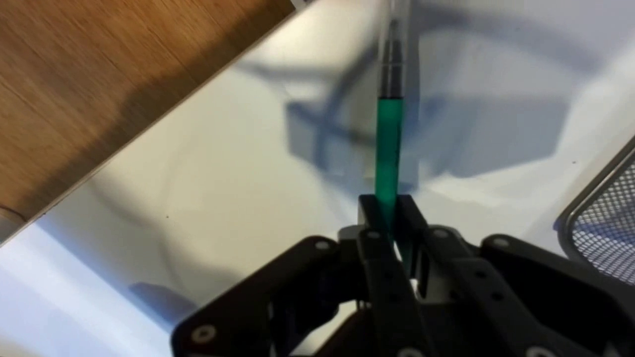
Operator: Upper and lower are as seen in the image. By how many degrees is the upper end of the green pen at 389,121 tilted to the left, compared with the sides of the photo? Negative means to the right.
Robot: -2
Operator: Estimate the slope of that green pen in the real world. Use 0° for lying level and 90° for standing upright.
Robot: 23 deg.
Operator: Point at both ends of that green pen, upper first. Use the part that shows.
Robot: 394,0 and 385,231
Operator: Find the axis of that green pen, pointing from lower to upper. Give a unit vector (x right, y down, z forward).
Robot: x=0.01, y=-0.99, z=-0.14
